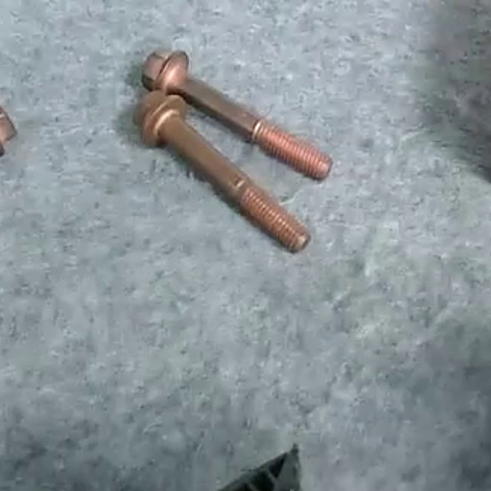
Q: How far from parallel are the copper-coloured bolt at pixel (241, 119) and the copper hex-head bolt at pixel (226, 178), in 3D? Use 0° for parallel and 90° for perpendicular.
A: 11 degrees.
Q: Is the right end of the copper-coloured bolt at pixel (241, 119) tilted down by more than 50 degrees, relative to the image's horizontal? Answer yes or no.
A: No.
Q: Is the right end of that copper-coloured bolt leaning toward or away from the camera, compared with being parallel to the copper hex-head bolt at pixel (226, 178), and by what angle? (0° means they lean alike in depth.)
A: Away by 8 degrees.
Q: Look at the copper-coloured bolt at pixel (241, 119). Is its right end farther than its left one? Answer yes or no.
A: No.
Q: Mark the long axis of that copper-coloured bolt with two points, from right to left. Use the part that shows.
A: (327, 174) and (147, 59)
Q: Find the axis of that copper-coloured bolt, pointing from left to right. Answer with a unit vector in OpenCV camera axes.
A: (0.83, 0.52, -0.19)
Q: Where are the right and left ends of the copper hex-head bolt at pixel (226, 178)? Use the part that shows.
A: (304, 247) and (140, 101)
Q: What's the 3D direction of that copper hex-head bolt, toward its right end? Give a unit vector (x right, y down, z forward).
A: (0.71, 0.63, -0.30)
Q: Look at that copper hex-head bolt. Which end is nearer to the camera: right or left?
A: Right.
